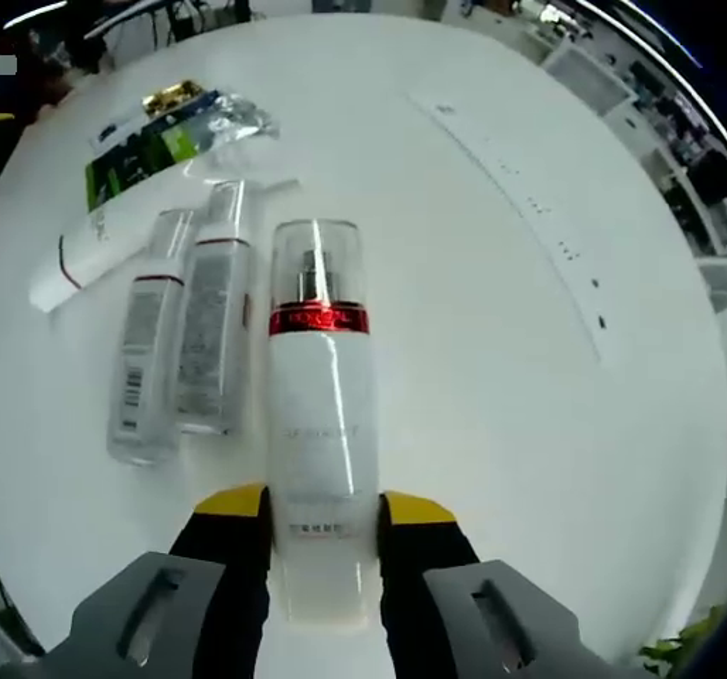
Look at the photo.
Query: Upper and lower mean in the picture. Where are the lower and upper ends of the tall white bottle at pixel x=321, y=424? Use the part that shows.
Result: x=332, y=625 and x=313, y=218
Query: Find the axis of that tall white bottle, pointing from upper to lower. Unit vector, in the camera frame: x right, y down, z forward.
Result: [0.08, 0.96, -0.26]
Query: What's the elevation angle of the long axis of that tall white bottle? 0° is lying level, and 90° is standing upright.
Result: 1 degree
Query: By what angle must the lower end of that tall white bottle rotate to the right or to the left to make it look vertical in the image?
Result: Turn it left by 3 degrees
